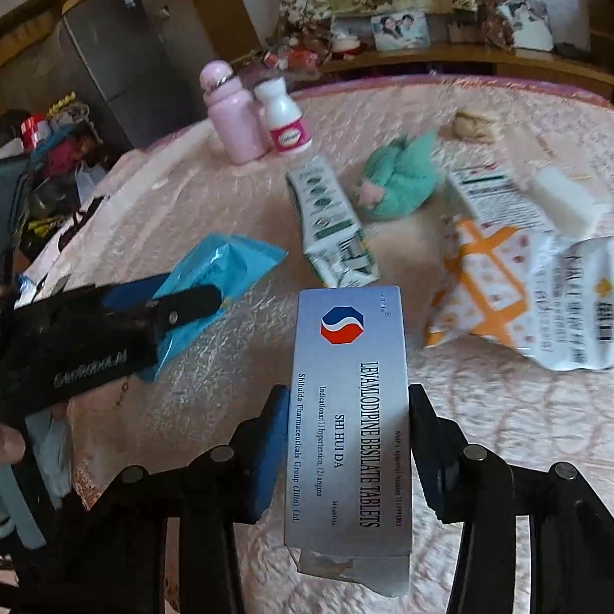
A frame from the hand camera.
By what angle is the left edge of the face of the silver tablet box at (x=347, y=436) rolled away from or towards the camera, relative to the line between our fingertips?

7 degrees away from the camera

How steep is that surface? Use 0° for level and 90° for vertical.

9 degrees

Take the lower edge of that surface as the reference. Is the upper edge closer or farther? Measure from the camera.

farther

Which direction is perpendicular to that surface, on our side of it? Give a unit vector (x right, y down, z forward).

x=-0.21, y=-0.54, z=-0.81

